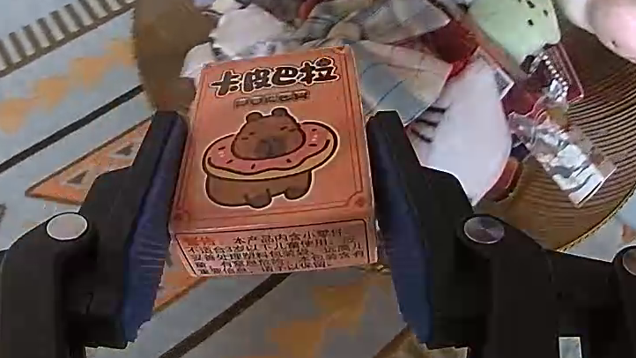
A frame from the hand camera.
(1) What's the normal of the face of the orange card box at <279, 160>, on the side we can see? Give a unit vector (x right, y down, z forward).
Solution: x=-0.14, y=-0.63, z=-0.77
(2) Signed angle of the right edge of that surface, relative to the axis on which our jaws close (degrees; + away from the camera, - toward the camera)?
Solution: -12
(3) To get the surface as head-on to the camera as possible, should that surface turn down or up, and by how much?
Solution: turn it down by 42 degrees
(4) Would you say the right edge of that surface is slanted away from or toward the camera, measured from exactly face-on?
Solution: toward
